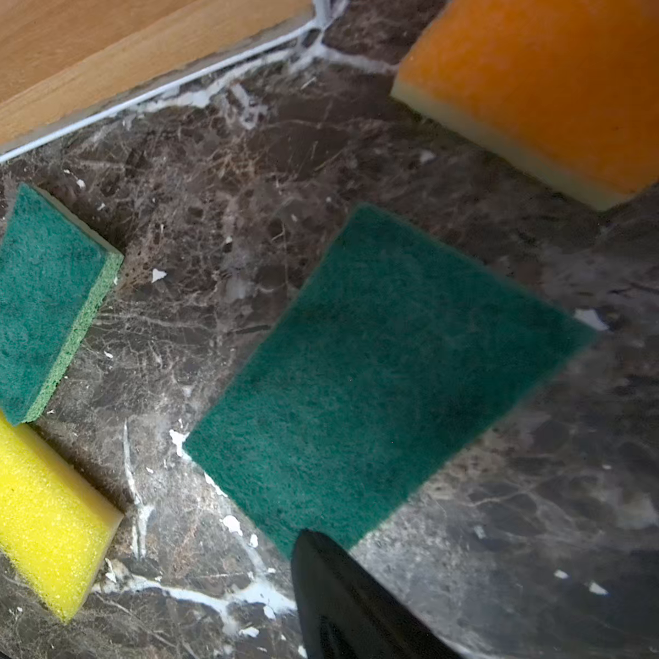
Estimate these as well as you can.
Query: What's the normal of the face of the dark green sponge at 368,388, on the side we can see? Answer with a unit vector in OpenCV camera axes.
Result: (-0.05, 0.06, -1.00)
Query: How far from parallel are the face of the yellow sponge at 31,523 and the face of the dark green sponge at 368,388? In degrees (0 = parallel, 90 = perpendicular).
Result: 1 degree
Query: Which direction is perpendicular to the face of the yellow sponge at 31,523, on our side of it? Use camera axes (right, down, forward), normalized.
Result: (-0.06, 0.04, -1.00)
